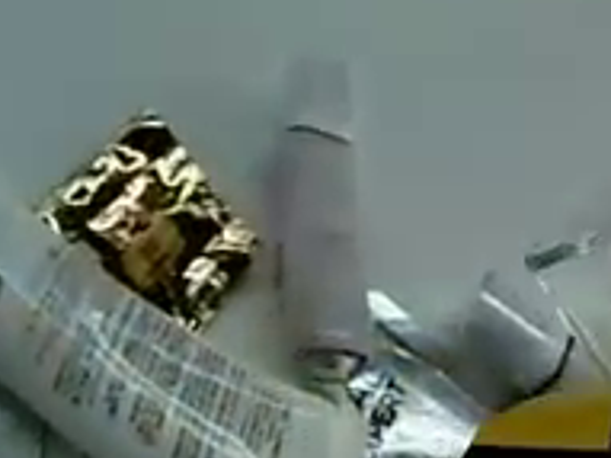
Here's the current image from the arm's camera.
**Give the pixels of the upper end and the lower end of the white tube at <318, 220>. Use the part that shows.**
<323, 60> and <330, 380>

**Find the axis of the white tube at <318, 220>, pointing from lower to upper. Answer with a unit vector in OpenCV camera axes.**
(0.01, -0.82, 0.57)

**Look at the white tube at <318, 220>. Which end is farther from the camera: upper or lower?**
upper

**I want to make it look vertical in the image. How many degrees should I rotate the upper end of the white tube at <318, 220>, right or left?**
turn it right by 1°

